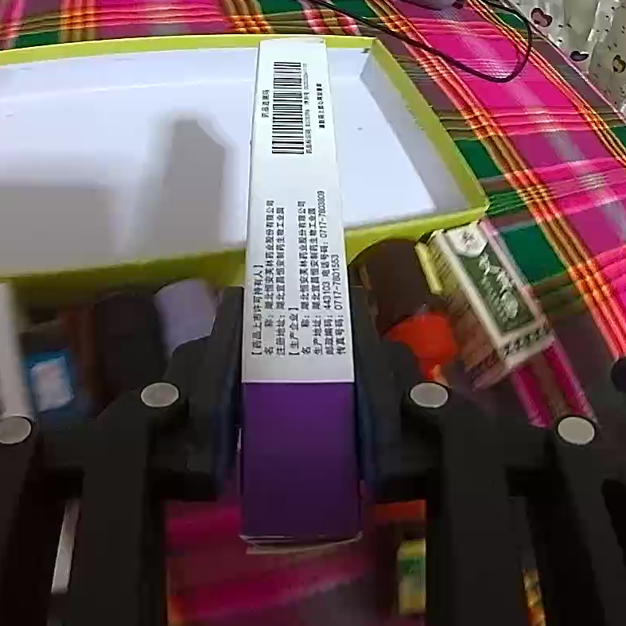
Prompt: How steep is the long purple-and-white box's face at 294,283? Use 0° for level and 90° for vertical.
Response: 12°

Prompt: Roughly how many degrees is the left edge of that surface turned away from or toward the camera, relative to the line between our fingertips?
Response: away from the camera by 2°

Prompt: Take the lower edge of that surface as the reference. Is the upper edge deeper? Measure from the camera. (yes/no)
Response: yes

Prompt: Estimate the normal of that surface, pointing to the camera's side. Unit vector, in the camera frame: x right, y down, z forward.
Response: x=0.01, y=-0.42, z=-0.91

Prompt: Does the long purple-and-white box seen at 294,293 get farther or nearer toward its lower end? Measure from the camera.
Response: nearer

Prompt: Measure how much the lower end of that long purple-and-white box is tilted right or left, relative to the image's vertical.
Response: right by 2°

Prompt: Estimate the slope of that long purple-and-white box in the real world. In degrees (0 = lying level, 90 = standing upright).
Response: 3°

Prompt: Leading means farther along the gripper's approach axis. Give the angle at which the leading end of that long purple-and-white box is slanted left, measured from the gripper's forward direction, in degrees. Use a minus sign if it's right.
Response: 2

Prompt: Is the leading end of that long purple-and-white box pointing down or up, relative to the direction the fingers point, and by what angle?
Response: up by 34°

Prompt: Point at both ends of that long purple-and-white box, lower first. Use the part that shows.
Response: 304,546 and 285,37

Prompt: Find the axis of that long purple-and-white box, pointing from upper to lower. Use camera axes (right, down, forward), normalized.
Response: x=0.05, y=0.91, z=-0.40

